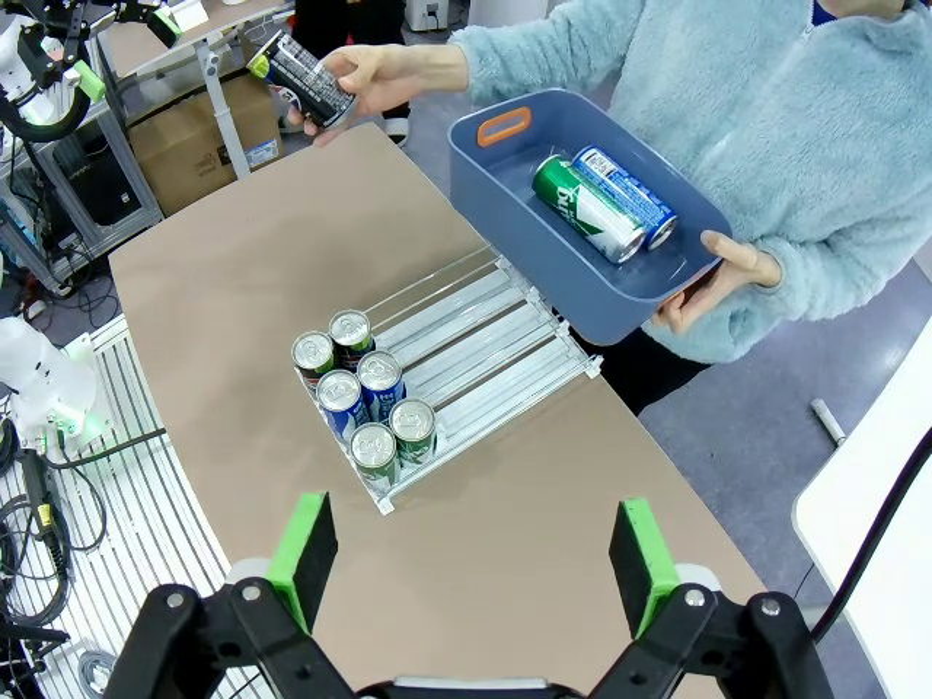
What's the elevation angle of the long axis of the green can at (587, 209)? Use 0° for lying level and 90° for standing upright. 2 degrees.
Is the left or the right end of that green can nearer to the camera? Right.
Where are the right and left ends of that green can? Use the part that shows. (635, 252) and (537, 168)
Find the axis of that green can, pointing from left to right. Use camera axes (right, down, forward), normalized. (0.66, 0.70, -0.27)
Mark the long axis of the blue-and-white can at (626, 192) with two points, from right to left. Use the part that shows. (672, 233) and (579, 152)
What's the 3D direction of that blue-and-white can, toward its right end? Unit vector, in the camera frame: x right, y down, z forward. (0.66, 0.71, -0.25)
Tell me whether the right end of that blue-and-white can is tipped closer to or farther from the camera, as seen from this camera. Closer.
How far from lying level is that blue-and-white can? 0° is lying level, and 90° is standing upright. 3 degrees.
